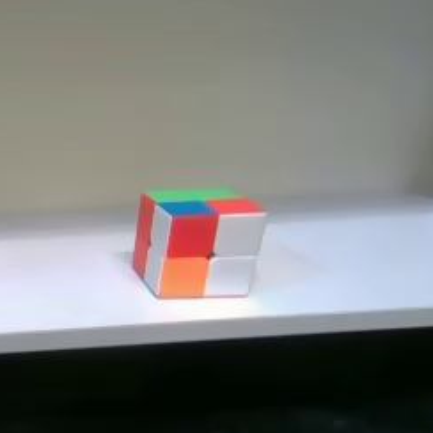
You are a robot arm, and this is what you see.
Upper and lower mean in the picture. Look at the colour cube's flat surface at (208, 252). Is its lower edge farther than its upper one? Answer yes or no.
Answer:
yes
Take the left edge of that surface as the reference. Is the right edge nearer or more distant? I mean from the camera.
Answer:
more distant
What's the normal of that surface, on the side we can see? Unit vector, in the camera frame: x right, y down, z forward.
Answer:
[0.39, 0.29, -0.87]
